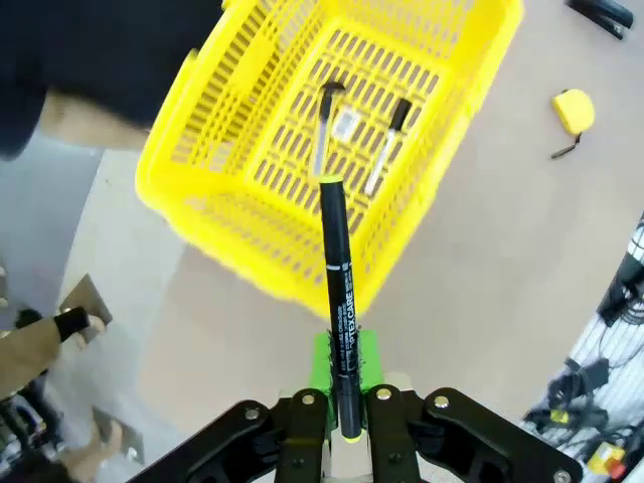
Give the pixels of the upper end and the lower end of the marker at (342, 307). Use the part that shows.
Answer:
(332, 176) and (350, 439)
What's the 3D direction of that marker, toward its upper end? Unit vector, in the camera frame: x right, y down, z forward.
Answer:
[-0.08, -0.99, -0.12]
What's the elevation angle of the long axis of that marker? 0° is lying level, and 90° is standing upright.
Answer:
2 deg
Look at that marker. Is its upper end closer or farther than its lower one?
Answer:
Closer
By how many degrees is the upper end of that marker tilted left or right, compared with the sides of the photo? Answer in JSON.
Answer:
{"direction": "left", "degrees": 4}
